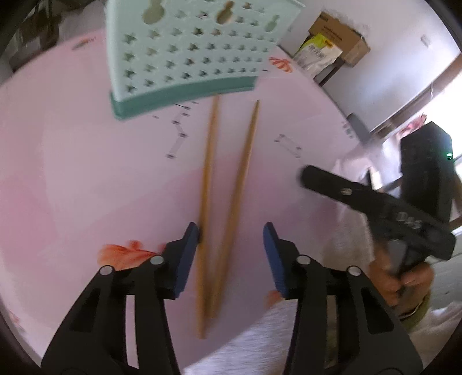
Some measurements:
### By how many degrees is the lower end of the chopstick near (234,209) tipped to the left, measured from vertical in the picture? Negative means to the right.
12

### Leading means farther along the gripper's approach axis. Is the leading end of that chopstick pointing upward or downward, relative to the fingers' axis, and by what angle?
Up by 47°.

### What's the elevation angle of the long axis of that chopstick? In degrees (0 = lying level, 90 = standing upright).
0°.

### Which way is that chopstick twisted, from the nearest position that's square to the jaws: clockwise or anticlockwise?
Clockwise.

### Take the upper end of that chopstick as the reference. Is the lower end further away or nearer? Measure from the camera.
Nearer.

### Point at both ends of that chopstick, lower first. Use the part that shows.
(210,317) and (257,99)

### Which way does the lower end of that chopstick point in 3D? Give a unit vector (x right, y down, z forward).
[-0.21, 0.87, -0.44]

